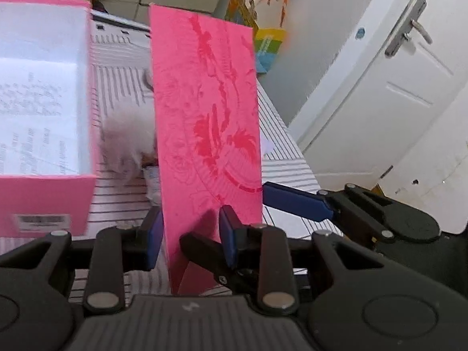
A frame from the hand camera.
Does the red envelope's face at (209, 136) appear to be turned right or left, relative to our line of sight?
right
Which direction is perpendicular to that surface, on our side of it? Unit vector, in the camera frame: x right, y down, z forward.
(0.71, 0.03, -0.71)
